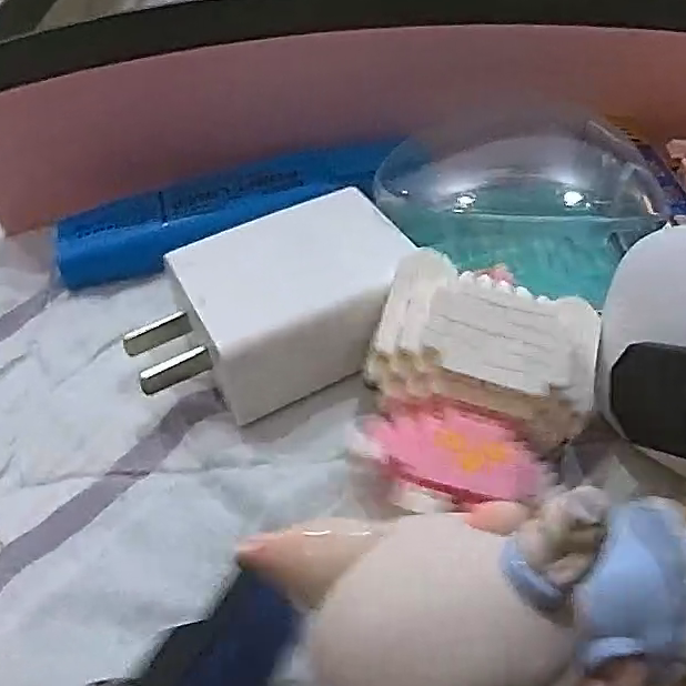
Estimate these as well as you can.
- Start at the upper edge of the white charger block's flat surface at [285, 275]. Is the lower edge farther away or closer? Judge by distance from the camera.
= Closer
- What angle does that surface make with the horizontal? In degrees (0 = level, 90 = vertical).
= 1°
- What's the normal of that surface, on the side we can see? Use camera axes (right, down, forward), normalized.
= [-0.04, -0.66, -0.75]
